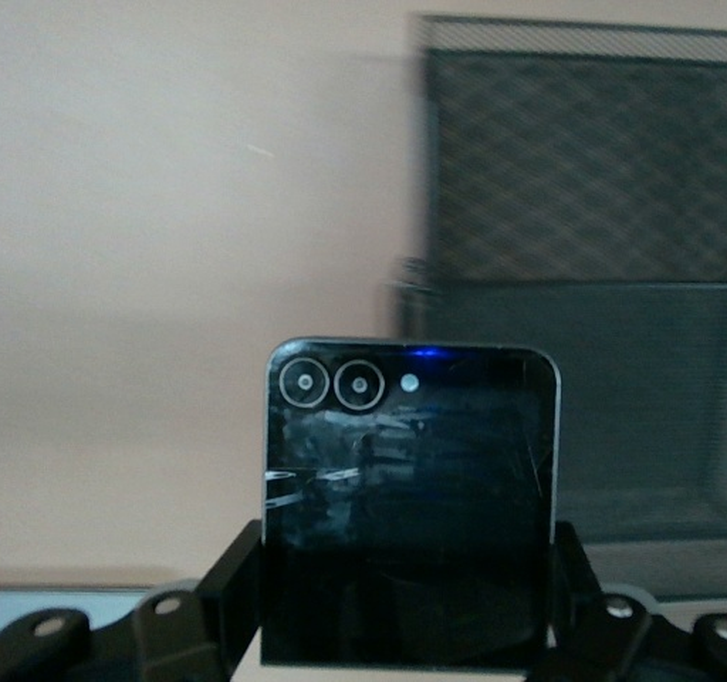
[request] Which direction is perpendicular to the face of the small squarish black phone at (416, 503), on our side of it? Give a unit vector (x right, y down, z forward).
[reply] [-0.12, 0.00, -0.99]
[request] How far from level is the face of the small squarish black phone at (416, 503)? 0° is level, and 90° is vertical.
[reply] 13°
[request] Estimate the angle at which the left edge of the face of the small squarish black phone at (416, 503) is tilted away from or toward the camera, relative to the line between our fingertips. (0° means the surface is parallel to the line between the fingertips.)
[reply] 1° toward the camera
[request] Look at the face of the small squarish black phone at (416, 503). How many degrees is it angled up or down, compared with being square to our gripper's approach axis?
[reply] 6° up
